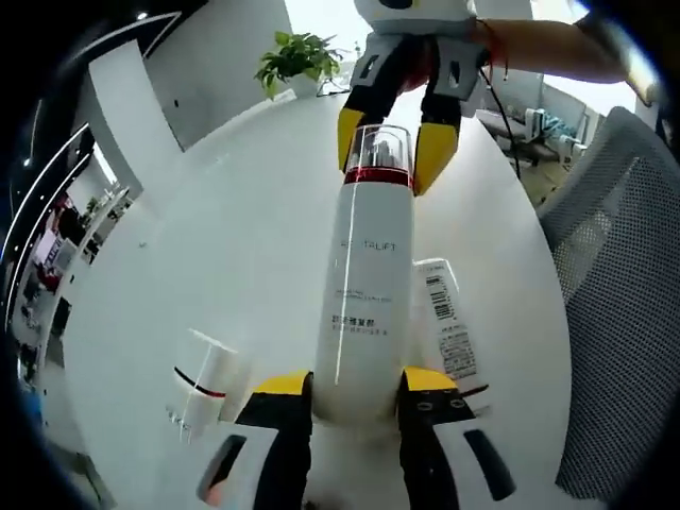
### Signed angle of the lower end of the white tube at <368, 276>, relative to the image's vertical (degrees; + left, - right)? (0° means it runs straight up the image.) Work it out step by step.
Ends: lower <349, 425>; upper <381, 125>
Result: 6

